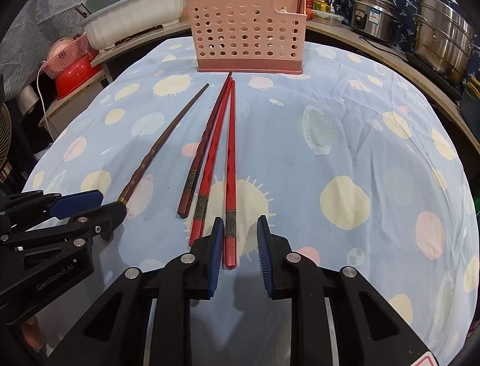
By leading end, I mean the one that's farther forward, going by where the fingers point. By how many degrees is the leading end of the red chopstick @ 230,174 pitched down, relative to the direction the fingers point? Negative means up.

-40

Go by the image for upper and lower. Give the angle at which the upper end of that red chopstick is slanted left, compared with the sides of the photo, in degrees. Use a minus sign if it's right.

-1

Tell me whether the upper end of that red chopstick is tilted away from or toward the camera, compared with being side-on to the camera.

Away

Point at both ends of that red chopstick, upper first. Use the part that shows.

233,79 and 230,269

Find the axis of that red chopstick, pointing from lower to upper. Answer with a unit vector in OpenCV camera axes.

(-0.02, -0.83, 0.55)

